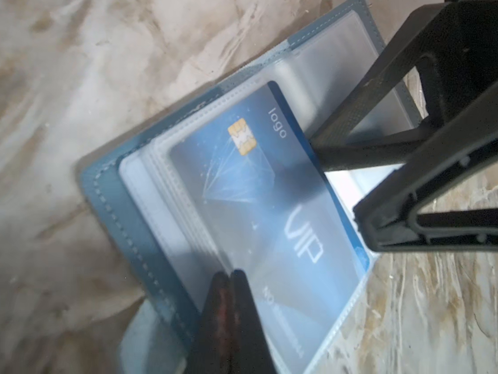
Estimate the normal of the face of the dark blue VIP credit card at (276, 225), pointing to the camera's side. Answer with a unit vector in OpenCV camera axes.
[0.52, -0.02, -0.85]

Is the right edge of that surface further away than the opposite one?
yes

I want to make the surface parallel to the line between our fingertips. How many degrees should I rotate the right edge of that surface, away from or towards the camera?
turn it 27 deg towards the camera

